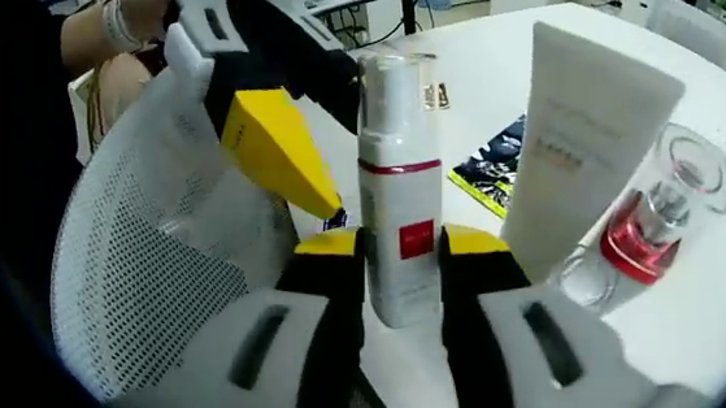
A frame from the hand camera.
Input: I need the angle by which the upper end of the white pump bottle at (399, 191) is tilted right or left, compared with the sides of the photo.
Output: left by 3°
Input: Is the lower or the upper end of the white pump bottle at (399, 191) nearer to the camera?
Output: upper
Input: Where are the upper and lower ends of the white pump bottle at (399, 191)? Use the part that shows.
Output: (393, 53) and (407, 327)
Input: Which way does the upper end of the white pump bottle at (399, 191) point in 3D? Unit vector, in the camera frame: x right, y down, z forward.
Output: (-0.07, -0.92, -0.38)
